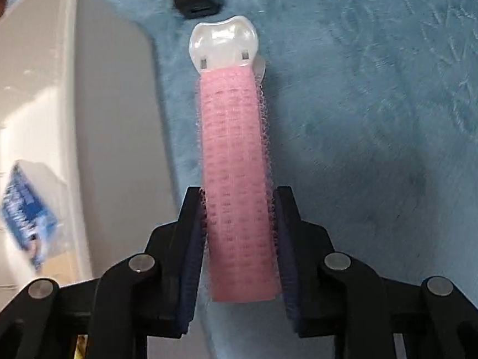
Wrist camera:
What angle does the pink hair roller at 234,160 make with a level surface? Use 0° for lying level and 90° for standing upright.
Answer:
12°
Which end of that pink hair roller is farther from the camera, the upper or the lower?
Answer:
upper
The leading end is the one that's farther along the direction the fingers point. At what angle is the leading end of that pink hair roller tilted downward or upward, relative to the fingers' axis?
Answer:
45° up
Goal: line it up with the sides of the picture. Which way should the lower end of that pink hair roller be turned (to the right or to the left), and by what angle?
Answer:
turn it 4° left
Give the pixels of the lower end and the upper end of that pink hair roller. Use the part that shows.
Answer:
244,303 and 225,16
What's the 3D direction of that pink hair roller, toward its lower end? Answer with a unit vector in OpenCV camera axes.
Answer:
x=0.07, y=0.95, z=-0.32
